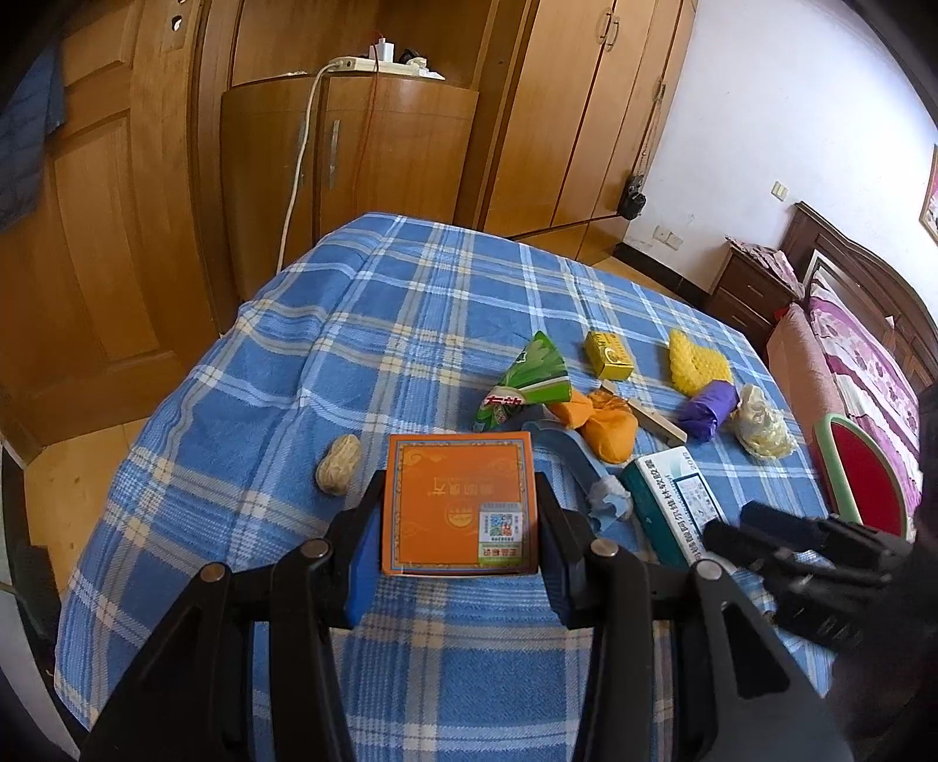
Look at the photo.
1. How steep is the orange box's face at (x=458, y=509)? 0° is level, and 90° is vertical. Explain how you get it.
Normal (right, down, forward): x=0.00, y=-0.49, z=-0.87
Up: x=0.21, y=-0.70, z=-0.69
Result: 20 degrees
